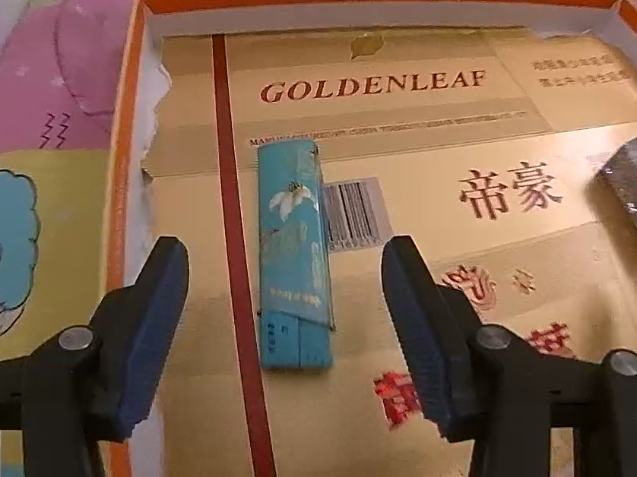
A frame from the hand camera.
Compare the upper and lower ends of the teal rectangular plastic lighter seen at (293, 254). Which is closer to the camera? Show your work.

Ends: upper (287, 139); lower (300, 369)
Axis, lower to upper (right, down, forward): x=-0.08, y=-0.91, z=0.40
Result: Lower

